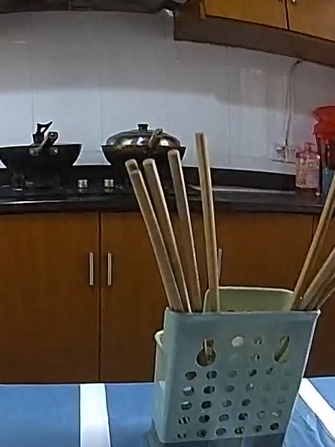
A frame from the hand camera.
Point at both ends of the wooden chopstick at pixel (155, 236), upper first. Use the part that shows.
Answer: (130, 159) and (177, 313)
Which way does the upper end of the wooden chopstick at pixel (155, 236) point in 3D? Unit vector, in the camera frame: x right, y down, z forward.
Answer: x=-0.24, y=-0.84, z=-0.48
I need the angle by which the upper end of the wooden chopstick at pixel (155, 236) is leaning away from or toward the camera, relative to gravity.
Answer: toward by 23 degrees
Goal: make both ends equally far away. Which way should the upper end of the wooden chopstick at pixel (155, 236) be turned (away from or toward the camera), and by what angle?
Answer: turn it away from the camera by 31 degrees
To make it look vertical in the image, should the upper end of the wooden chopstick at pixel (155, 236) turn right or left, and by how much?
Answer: turn it right by 17 degrees
